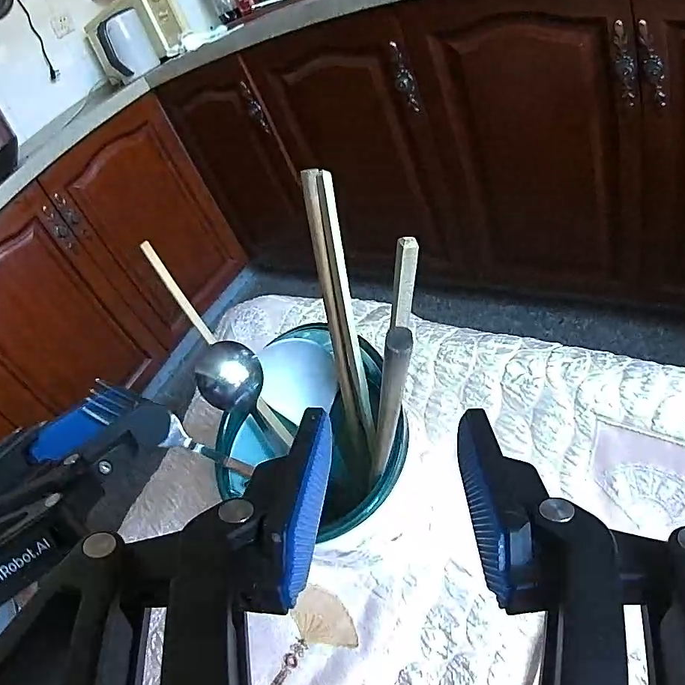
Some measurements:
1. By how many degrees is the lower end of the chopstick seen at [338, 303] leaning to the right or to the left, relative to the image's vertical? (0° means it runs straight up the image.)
right by 10 deg
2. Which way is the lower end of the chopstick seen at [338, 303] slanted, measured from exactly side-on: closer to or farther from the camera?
farther
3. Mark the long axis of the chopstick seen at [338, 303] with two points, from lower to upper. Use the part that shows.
[363, 437] and [315, 168]
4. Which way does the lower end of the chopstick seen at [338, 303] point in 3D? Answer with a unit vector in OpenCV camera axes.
(0.16, 0.89, 0.42)
